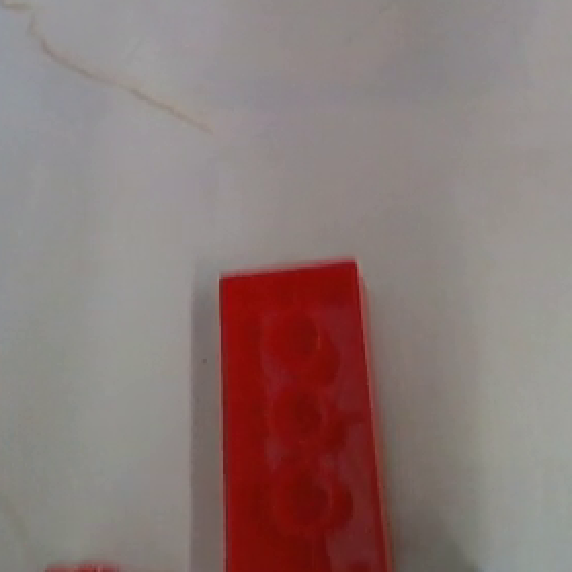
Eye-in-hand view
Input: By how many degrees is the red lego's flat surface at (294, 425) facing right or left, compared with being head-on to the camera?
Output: 9° left
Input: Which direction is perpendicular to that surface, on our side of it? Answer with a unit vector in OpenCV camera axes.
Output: [-0.17, -0.22, -0.96]
